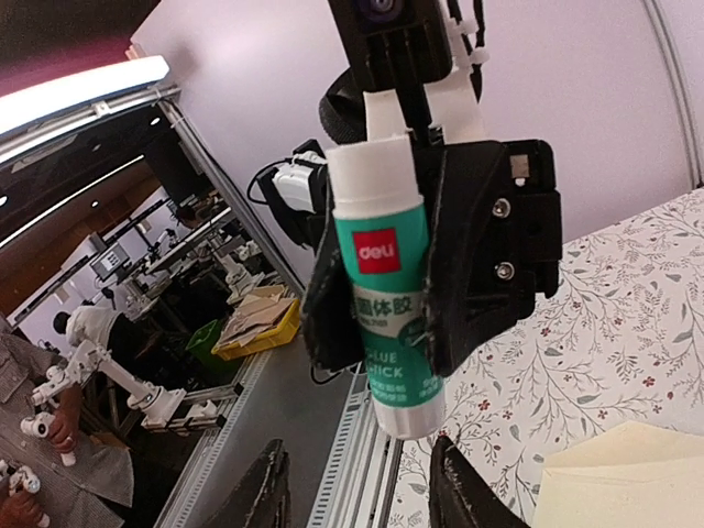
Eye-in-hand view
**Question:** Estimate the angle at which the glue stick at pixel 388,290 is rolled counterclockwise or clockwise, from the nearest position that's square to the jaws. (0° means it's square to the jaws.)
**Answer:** Counterclockwise by 8°.

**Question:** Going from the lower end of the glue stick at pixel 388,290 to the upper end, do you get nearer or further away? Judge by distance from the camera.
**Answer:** Nearer.

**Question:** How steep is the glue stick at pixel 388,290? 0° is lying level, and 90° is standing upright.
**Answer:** 67°.

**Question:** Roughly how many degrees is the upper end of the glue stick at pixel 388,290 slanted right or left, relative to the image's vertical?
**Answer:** Left by 8°.

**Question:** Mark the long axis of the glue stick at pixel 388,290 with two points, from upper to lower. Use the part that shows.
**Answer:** 365,142 and 408,439

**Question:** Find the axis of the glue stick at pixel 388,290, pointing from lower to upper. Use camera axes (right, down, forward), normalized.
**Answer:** [-0.17, -0.94, -0.28]

